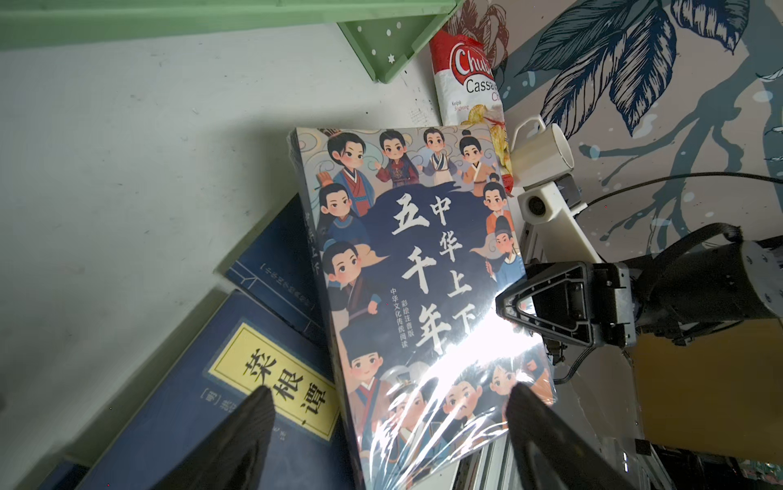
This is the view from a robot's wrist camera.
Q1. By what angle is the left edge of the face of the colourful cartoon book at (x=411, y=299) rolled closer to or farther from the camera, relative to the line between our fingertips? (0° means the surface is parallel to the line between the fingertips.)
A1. 22° closer

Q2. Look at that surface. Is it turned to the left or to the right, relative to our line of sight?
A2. Right

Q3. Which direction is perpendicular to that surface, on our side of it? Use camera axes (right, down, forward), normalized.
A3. x=0.39, y=-0.16, z=-0.91

